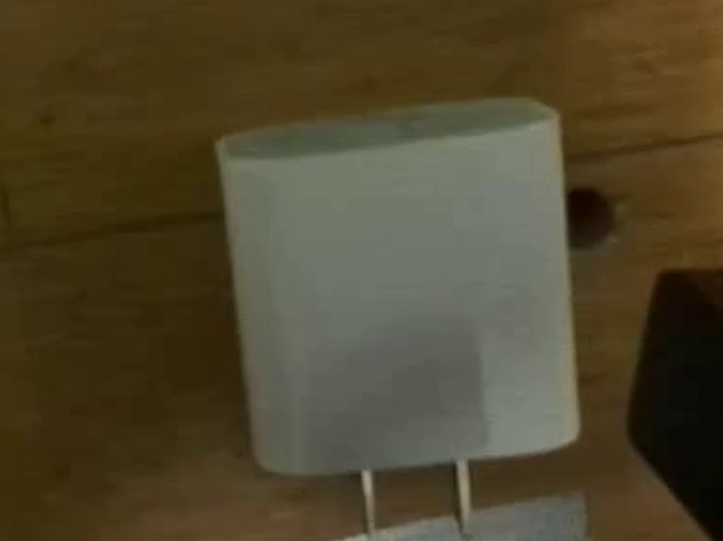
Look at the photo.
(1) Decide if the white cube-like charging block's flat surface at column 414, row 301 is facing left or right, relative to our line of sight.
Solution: right
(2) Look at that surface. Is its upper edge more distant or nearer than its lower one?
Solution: nearer
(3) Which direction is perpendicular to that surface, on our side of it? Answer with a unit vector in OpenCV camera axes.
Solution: x=0.13, y=0.18, z=-0.98
